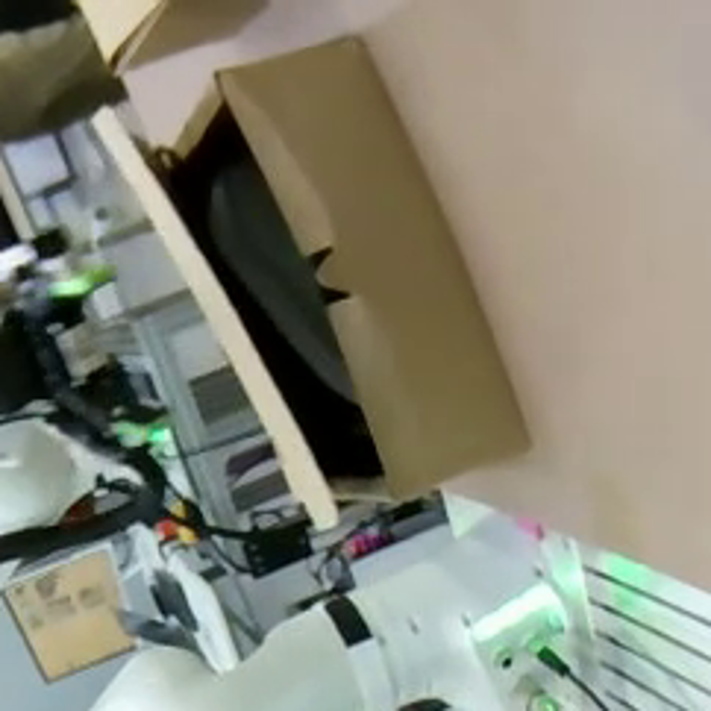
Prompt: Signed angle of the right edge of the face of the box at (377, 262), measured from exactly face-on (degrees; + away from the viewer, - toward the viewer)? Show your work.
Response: Normal (right, down, forward): [0.33, -0.09, -0.94]
Result: 21

